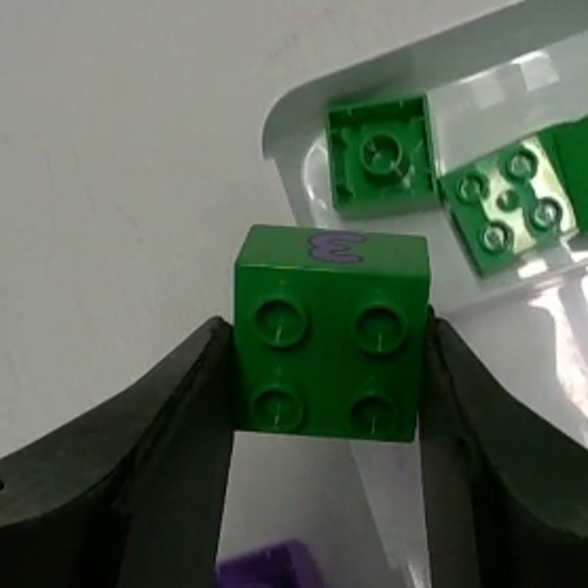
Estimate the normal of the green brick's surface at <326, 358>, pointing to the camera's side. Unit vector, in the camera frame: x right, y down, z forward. [-0.09, 0.36, -0.93]
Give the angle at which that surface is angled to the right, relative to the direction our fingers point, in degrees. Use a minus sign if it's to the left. 0
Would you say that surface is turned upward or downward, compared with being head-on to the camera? downward
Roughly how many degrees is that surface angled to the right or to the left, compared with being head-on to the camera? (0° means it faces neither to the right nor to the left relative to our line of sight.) to the left by 3°
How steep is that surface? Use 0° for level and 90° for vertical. 27°
